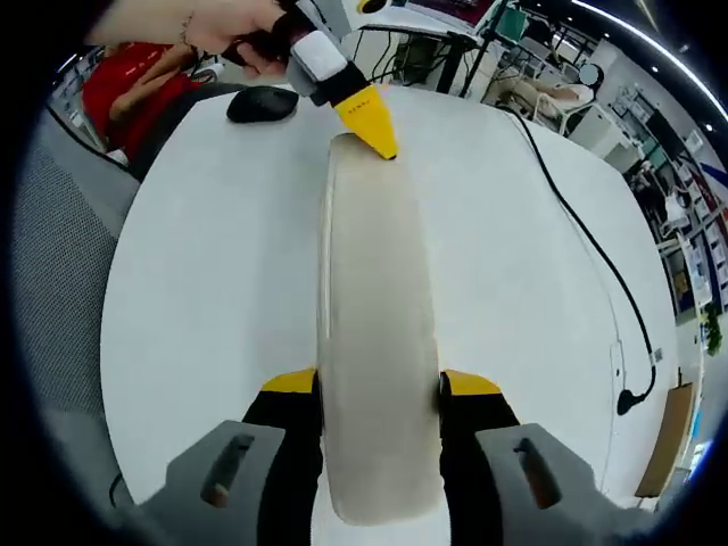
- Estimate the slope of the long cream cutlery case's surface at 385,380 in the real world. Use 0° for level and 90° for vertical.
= 1 degree
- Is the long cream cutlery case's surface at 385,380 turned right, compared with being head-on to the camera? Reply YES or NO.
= YES
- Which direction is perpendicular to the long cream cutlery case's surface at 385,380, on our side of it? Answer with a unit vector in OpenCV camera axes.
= (0.10, -0.36, -0.93)
